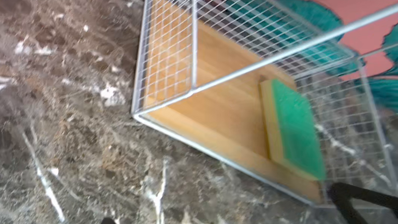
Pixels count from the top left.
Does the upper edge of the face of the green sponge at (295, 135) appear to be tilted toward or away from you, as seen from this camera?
Away from me
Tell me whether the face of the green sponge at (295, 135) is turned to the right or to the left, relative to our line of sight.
To the right
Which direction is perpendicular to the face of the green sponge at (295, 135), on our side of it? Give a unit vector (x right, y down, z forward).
(0.74, -0.31, -0.60)
